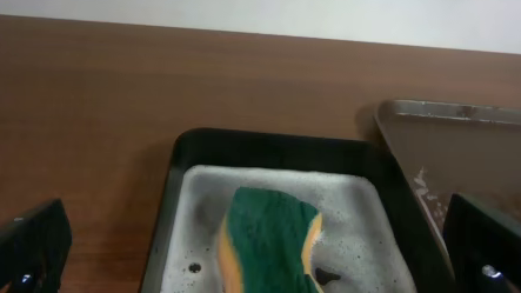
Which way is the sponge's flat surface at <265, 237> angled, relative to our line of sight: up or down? Up.
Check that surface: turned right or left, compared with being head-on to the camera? Right.
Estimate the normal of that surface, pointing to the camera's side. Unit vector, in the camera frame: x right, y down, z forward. [0.11, -0.75, -0.66]
